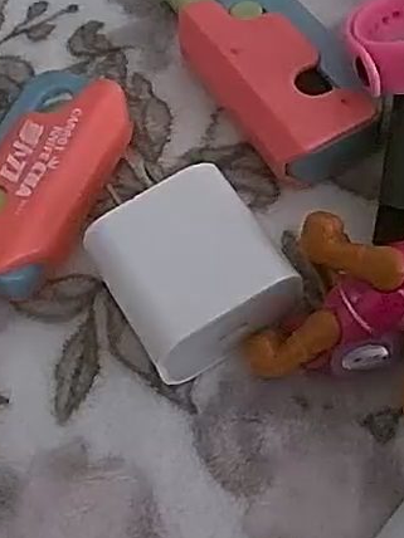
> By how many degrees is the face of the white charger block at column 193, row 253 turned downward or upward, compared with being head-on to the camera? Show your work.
Normal (right, down, forward): x=-0.11, y=-0.44, z=-0.89
Result: Up by 28 degrees.
